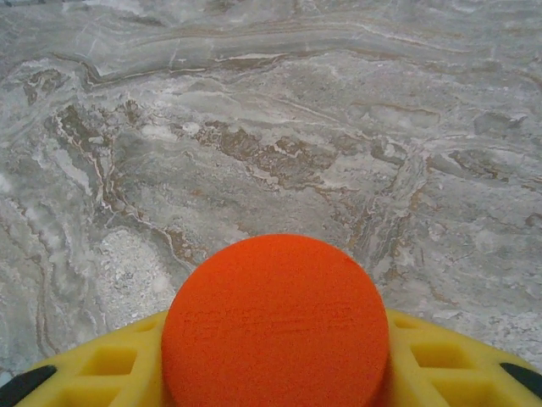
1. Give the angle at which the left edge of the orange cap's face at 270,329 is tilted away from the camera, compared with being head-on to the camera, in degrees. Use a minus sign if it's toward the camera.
5
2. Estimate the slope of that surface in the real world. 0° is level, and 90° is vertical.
15 deg.
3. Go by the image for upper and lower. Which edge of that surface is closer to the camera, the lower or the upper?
The lower edge.
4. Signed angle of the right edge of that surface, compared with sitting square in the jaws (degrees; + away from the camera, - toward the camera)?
-4
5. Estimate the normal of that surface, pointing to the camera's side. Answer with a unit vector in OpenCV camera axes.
(-0.09, -0.63, -0.77)
